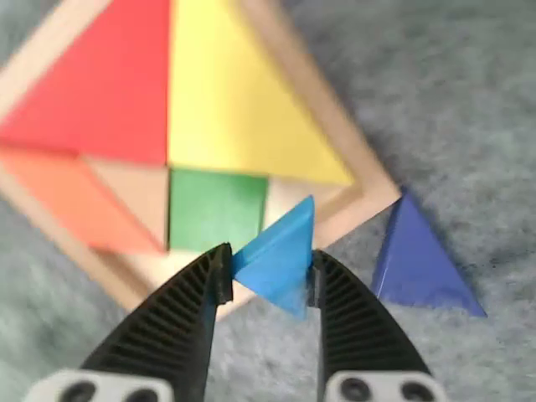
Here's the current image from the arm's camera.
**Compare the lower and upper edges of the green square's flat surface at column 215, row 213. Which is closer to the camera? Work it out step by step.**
Normal (right, down, forward): x=-0.11, y=0.42, z=-0.90
Result: upper

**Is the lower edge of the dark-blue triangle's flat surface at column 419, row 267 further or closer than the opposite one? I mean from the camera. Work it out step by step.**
Normal (right, down, forward): x=-0.10, y=0.36, z=-0.93
Result: further

